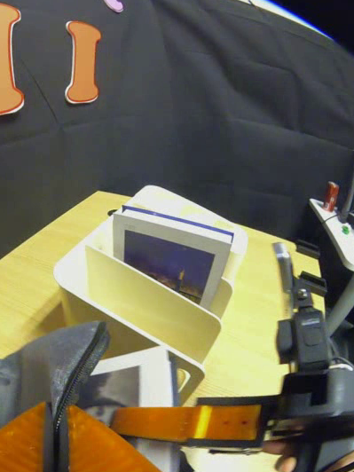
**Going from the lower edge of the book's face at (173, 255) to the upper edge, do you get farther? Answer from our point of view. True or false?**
False.

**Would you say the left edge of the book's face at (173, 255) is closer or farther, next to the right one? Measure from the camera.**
Farther.

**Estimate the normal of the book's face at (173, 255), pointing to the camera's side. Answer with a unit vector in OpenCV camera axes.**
[-0.23, 0.44, -0.87]

